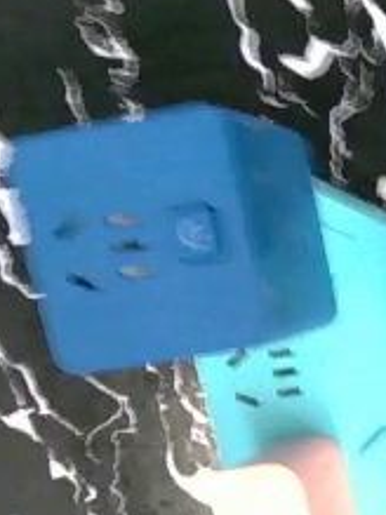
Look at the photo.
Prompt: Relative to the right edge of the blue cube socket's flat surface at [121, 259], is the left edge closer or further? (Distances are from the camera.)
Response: further

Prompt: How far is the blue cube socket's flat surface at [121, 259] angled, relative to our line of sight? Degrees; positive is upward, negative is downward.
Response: -3

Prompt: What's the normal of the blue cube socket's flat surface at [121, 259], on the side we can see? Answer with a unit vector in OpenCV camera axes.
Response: (-0.42, 0.04, -0.91)

